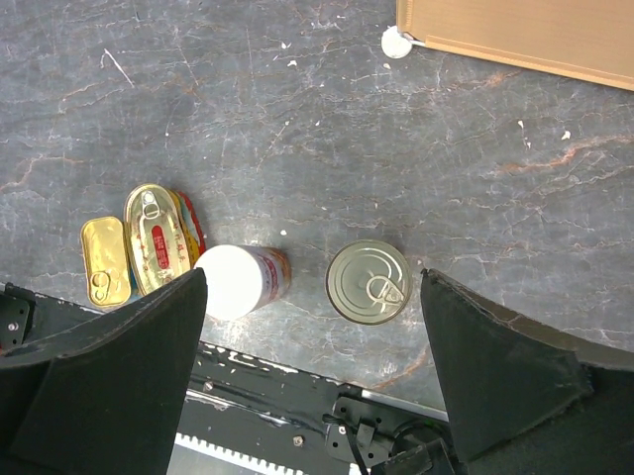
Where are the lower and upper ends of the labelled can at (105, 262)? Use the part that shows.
(110, 306) and (100, 217)
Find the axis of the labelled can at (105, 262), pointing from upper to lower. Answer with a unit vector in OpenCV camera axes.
(0.14, 0.99, -0.05)
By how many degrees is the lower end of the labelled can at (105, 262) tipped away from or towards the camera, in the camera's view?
towards by 3 degrees
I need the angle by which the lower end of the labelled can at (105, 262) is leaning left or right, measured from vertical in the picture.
right by 7 degrees
